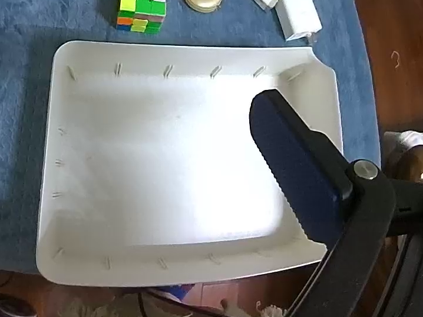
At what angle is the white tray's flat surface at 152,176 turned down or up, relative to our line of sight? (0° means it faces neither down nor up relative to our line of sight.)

0 degrees

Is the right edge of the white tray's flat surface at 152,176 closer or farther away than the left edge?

farther away

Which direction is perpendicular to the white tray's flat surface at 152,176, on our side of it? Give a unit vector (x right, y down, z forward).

[0.32, -0.05, -0.95]

